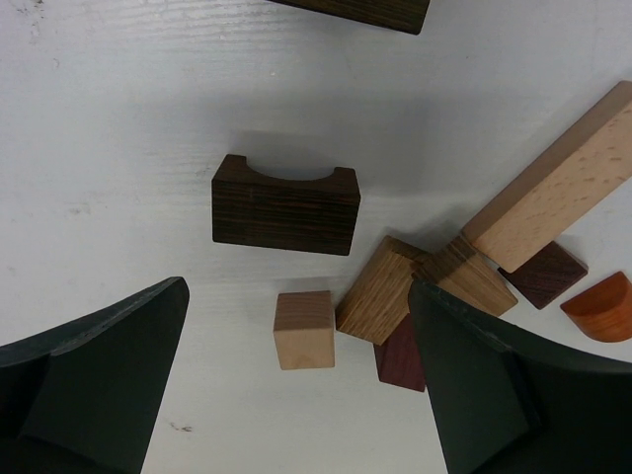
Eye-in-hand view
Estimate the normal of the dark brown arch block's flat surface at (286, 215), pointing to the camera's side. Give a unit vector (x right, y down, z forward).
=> (0.01, 0.51, -0.86)
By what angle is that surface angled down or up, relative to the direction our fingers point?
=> up by 19 degrees
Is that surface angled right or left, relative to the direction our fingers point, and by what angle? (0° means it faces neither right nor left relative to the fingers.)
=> 0 degrees
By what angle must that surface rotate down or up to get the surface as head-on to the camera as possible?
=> turn it up by 28 degrees
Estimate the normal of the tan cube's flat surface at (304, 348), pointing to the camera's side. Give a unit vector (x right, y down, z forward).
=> (0.01, 0.50, -0.86)
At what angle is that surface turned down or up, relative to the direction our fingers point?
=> up by 20 degrees
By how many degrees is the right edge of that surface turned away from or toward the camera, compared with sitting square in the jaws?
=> 0 degrees
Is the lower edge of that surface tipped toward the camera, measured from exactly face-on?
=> no
